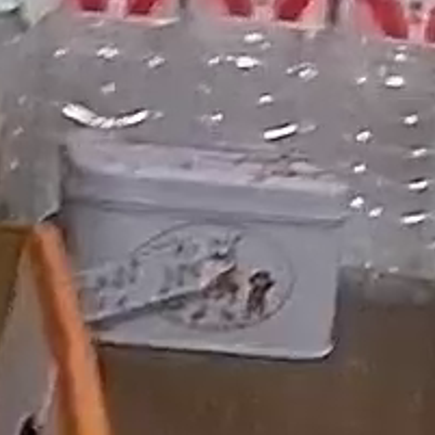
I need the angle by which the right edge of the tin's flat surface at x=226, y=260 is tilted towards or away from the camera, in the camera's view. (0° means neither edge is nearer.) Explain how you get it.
Normal (right, down, forward): (0.26, 0.20, -0.95)
Result: Away by 15 degrees.
